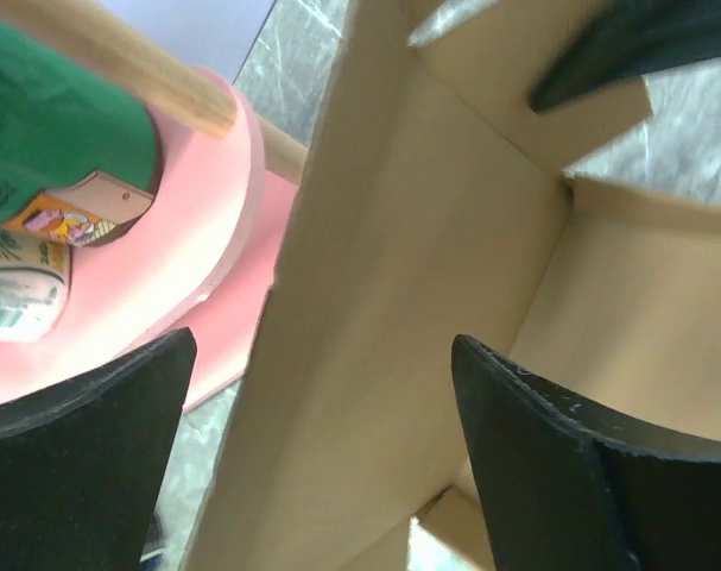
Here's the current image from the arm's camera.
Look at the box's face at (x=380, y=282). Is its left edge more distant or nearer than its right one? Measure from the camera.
Nearer.

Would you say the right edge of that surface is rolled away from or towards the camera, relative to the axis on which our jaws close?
Away.

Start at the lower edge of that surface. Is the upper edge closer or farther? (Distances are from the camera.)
Closer.

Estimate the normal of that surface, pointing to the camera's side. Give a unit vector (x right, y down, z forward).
(0.78, 0.34, -0.52)

